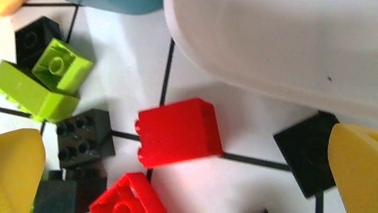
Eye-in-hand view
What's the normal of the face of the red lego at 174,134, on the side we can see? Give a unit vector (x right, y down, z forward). x=-0.32, y=-0.10, z=-0.94
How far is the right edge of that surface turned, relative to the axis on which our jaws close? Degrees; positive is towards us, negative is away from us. 19
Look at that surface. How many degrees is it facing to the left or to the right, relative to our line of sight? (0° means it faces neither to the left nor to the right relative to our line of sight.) 21 deg left
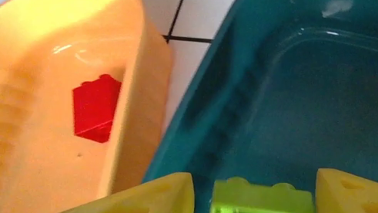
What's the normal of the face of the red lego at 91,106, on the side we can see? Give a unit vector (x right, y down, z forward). x=-0.39, y=-0.28, z=-0.88
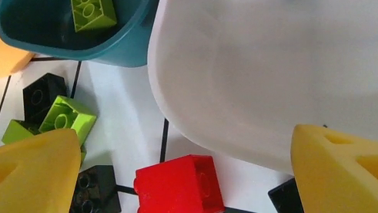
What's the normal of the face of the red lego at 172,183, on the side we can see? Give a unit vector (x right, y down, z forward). x=-0.41, y=-0.13, z=-0.90
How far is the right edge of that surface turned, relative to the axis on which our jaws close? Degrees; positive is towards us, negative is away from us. 25
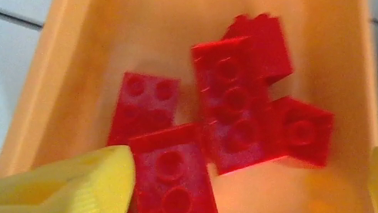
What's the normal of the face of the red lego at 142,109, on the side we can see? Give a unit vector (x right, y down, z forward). x=0.11, y=-0.16, z=-0.98
